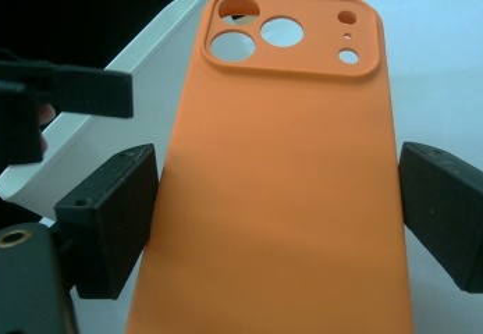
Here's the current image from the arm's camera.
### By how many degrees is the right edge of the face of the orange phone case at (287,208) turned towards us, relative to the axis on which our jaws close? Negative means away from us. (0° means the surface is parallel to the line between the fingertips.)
0

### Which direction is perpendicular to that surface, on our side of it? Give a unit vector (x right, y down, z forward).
(-0.03, -0.26, -0.96)

